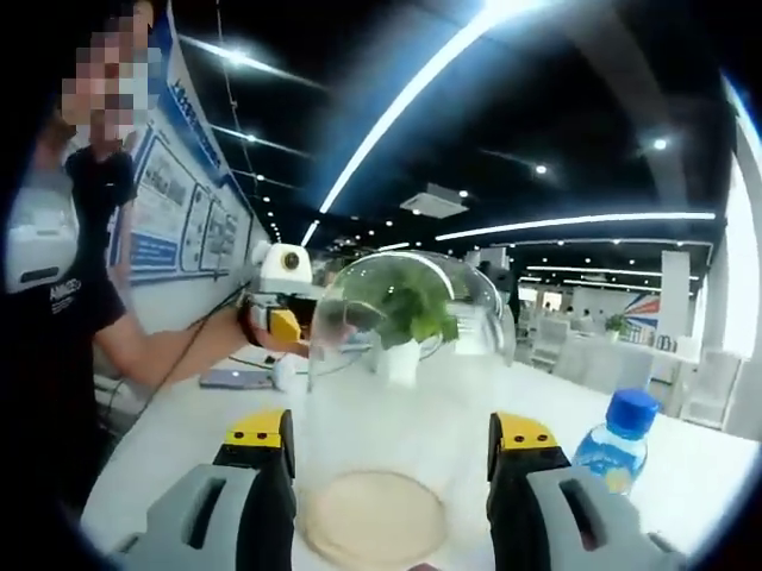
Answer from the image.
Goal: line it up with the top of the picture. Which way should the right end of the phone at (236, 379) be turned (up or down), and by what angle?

turn it 2 degrees up

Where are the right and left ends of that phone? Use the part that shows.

(273, 379) and (200, 377)

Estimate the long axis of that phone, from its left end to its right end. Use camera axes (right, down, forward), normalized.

[0.81, 0.12, 0.58]

